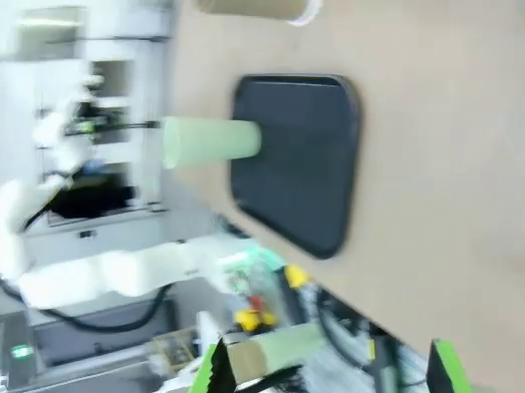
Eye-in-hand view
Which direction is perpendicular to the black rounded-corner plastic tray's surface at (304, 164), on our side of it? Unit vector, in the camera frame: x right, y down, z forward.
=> x=-0.86, y=0.12, z=-0.50
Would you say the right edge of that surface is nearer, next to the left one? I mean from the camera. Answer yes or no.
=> yes
